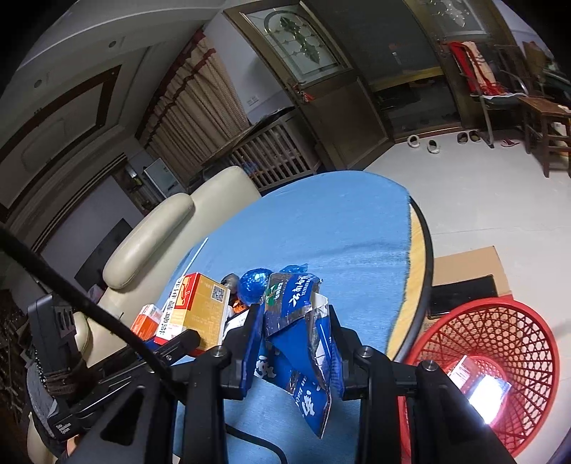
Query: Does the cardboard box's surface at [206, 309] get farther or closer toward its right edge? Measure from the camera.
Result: Farther
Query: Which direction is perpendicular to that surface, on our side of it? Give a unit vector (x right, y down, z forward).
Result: [0.58, -0.42, -0.70]
